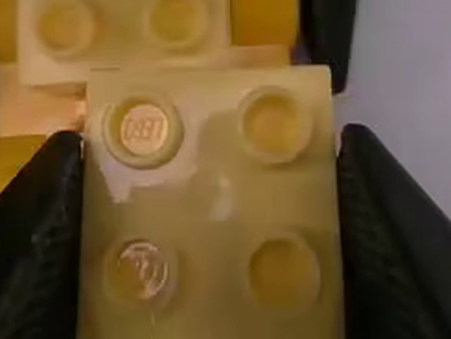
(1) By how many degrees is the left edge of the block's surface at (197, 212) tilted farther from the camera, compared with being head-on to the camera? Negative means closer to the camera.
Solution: 3
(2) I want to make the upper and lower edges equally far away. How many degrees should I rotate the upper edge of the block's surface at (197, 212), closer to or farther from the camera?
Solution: 0°.
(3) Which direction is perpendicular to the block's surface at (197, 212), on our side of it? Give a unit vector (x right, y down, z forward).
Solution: x=-0.01, y=-0.06, z=-1.00
